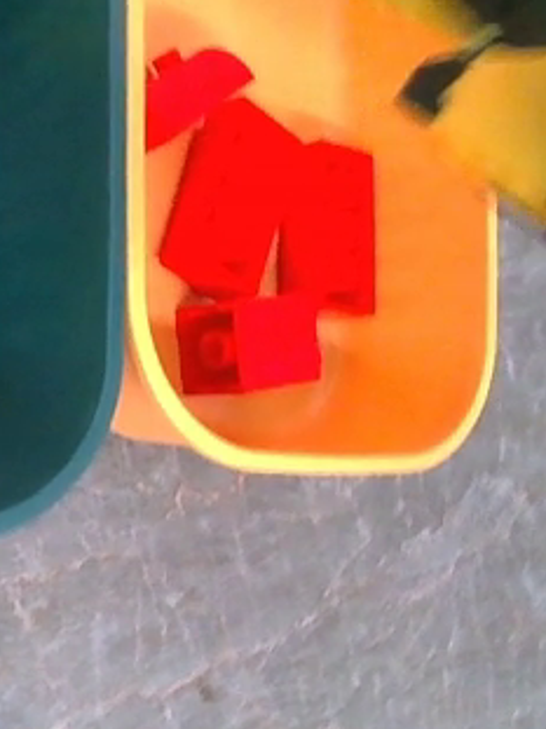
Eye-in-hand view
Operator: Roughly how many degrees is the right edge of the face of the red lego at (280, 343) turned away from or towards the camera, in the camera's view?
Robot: 42 degrees away.
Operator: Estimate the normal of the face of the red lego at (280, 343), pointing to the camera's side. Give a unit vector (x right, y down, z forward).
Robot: x=0.66, y=-0.01, z=-0.75
